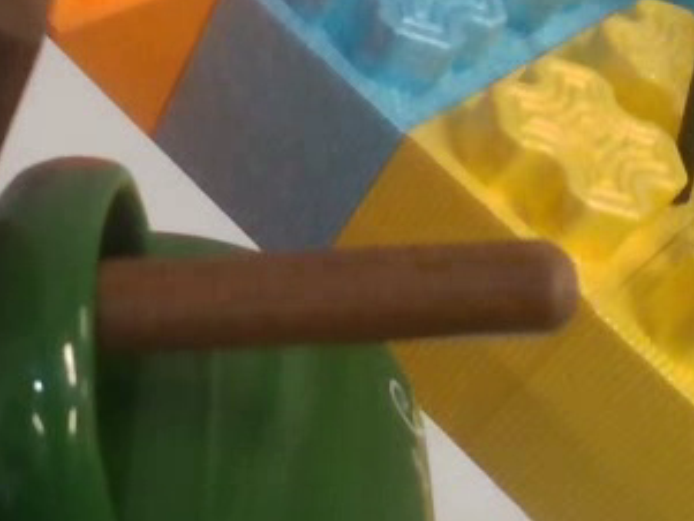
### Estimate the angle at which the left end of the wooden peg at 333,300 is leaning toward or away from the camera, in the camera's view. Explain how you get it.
Ends: left 97,311; right 579,288
Axis, right to left (right, down, forward): (-0.99, 0.05, 0.10)
Result: 7 degrees away

